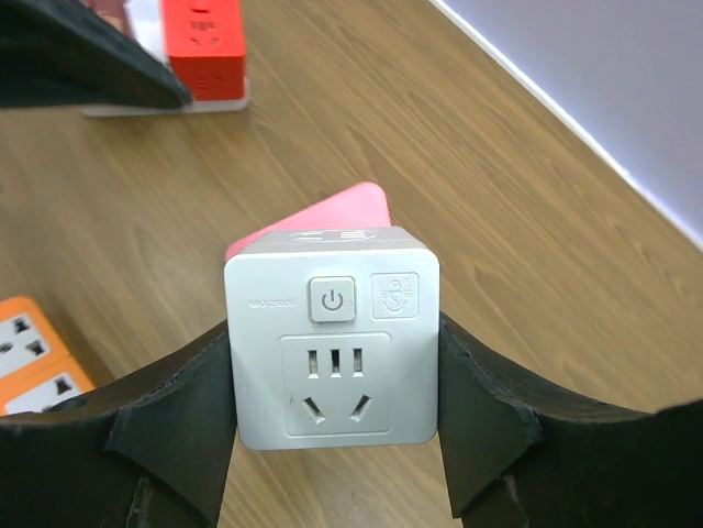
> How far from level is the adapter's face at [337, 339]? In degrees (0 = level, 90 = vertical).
36°.
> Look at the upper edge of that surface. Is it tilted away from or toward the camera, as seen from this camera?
Toward.
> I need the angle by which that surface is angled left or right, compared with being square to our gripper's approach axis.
2° right.
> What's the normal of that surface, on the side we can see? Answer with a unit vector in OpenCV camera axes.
(0.02, 0.14, -0.99)
